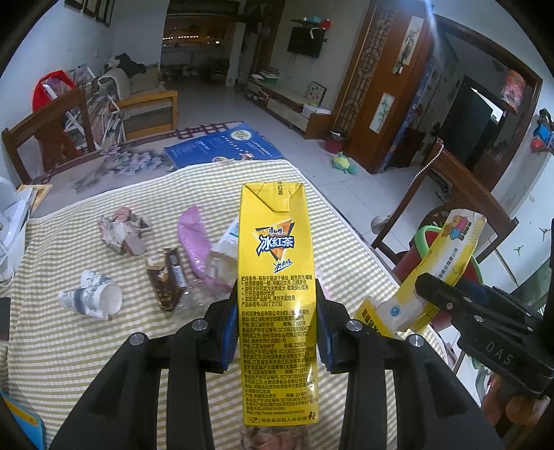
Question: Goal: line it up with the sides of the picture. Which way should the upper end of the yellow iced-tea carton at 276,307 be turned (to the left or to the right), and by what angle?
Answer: turn it right by 3 degrees

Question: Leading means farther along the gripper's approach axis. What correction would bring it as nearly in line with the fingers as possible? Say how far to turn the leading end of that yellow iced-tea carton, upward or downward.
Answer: turn it down by 57 degrees

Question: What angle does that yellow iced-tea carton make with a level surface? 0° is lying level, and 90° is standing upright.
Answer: 21 degrees

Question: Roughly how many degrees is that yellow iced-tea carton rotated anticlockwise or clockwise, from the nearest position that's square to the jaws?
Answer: anticlockwise by 4 degrees

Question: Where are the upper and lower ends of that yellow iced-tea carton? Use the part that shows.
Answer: 270,181 and 283,430

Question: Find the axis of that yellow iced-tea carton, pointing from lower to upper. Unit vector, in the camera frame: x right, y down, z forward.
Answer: x=-0.05, y=-0.94, z=0.34

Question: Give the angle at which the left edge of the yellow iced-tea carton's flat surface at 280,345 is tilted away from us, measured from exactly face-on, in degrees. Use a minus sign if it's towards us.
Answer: -4

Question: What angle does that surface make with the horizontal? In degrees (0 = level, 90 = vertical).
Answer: 25 degrees

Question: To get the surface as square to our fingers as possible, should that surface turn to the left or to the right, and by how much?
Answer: turn it left by 3 degrees

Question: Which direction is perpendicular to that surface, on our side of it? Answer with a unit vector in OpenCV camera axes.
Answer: x=0.05, y=-0.32, z=-0.95

